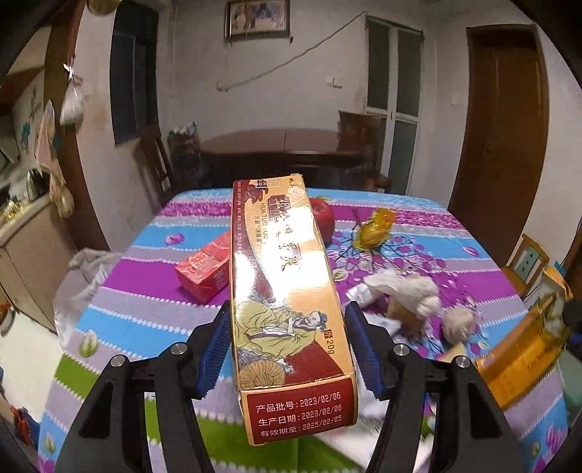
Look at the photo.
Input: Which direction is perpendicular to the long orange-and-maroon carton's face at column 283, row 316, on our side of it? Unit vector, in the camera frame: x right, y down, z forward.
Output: x=0.10, y=-0.62, z=-0.77
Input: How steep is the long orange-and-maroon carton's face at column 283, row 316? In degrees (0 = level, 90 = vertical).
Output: 18 degrees
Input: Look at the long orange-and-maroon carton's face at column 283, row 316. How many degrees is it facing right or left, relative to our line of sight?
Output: Right by 4 degrees
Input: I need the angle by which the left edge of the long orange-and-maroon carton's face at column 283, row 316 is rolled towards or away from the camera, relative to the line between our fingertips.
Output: Towards by 5 degrees
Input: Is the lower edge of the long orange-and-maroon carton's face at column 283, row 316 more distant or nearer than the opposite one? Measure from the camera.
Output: Nearer
